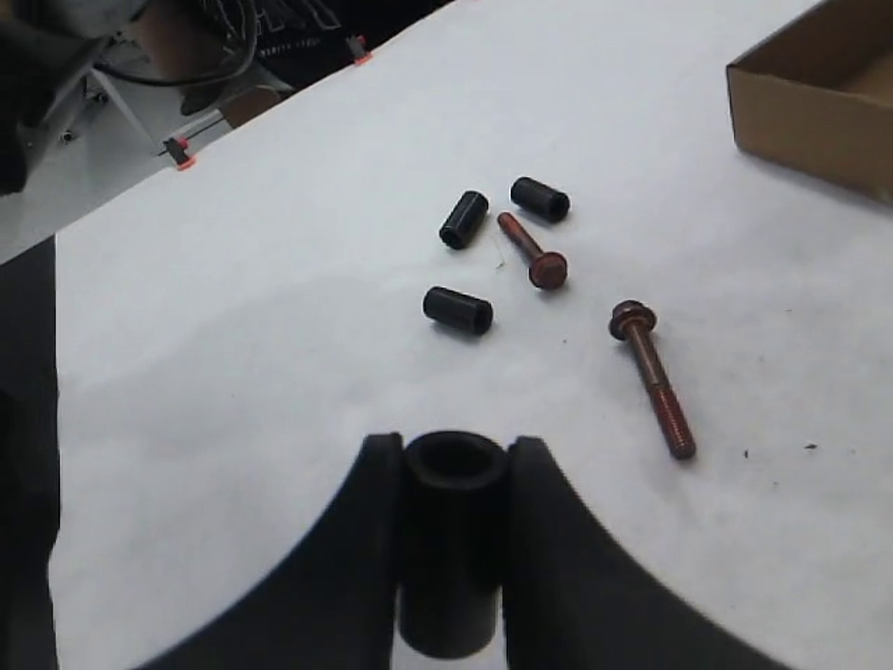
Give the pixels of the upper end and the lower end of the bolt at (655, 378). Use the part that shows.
(624, 301) and (687, 459)

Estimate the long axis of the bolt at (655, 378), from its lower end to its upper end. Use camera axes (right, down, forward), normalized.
[-0.10, -0.74, 0.67]

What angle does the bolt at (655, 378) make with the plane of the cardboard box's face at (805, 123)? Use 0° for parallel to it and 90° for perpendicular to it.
28 deg

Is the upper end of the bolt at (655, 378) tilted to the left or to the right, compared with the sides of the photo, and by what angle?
left by 22 deg

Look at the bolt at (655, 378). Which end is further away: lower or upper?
upper

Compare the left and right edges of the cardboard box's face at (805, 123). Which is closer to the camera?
right

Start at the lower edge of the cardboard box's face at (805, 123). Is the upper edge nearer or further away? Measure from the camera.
nearer

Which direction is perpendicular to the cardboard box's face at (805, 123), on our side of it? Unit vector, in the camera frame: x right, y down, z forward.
[-0.80, 0.57, -0.18]

